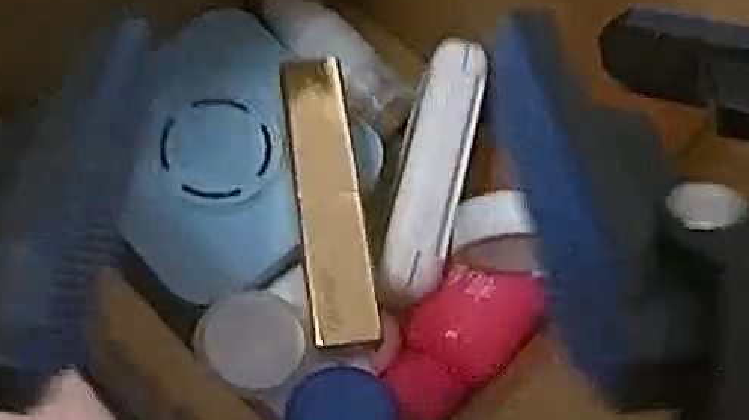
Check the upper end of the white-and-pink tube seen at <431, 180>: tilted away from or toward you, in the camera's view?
away
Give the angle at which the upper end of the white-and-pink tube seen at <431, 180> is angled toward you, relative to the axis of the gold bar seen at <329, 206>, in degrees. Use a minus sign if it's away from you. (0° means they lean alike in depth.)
0
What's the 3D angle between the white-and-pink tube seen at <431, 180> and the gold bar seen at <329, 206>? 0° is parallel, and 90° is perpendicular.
22°
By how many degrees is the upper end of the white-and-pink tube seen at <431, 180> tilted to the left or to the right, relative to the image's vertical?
13° right
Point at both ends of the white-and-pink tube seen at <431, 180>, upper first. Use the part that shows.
<462, 39> and <397, 319>
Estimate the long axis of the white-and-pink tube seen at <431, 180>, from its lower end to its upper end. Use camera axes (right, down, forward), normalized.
[0.23, -0.92, 0.31]
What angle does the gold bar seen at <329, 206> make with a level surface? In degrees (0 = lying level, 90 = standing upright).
1°
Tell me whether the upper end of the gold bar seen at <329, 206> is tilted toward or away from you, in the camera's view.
away
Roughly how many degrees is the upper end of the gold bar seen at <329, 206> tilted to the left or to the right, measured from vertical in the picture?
8° left
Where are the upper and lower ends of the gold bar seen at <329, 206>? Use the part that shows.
<309, 54> and <350, 357>
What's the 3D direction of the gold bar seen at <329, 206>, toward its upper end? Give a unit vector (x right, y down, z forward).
[-0.15, -0.93, 0.33]
